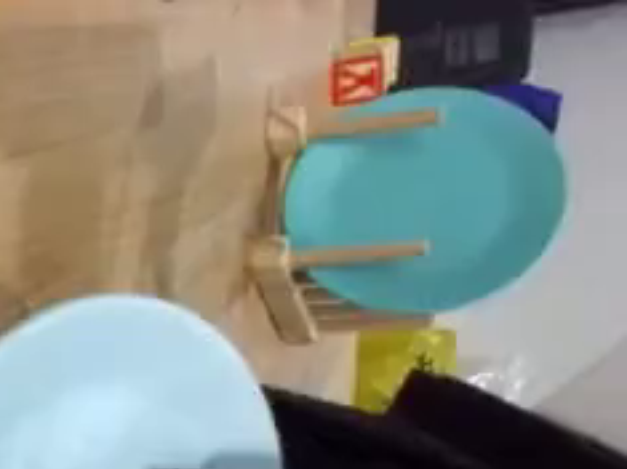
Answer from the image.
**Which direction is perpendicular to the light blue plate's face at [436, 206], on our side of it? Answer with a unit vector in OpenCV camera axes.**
[-0.05, -0.38, -0.92]

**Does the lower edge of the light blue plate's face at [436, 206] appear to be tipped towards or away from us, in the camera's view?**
Towards.

